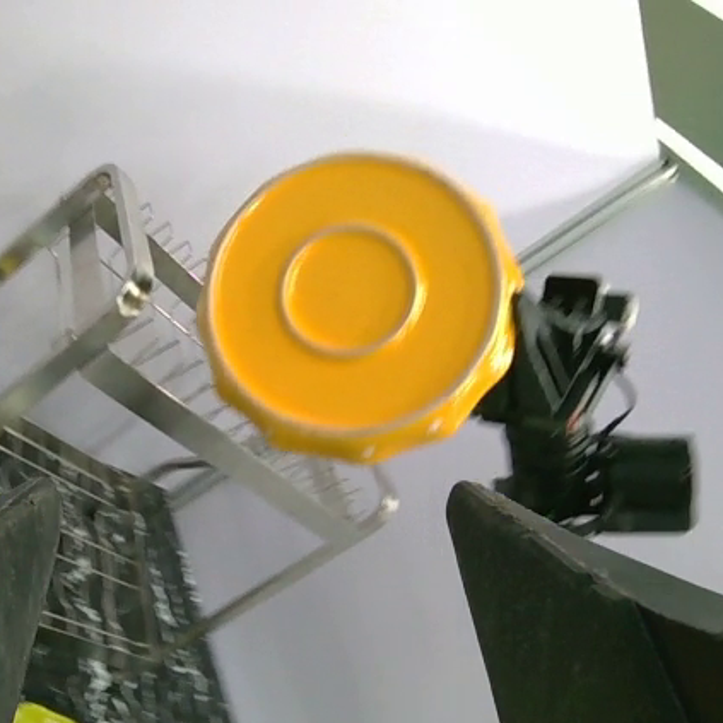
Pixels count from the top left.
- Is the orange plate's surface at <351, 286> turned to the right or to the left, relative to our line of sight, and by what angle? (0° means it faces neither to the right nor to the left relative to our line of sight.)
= Left by 6°
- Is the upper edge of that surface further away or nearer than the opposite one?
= Further away
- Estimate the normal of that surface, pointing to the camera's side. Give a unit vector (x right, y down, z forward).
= [-0.09, -0.27, -0.96]
